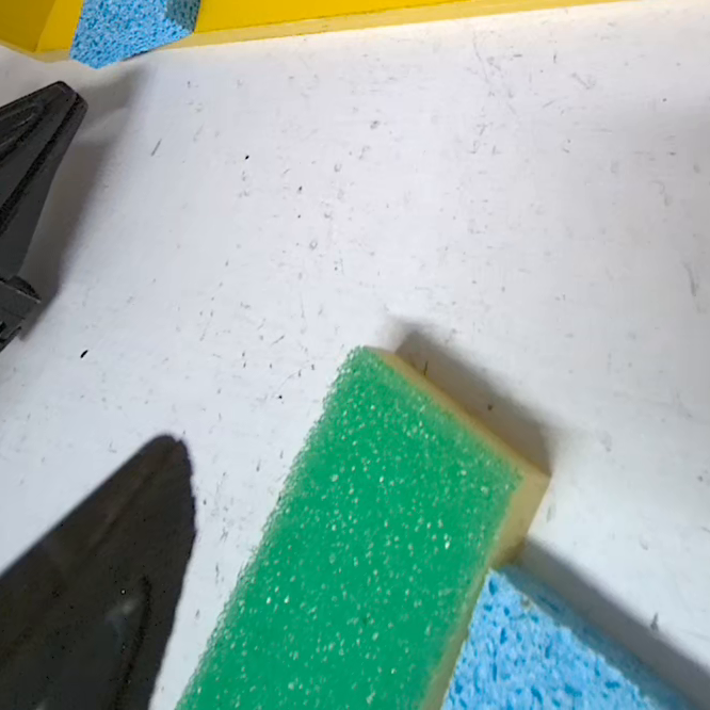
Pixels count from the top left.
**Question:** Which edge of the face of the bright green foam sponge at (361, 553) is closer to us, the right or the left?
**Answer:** right

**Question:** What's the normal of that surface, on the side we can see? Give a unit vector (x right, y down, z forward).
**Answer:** x=-0.64, y=-0.11, z=-0.76

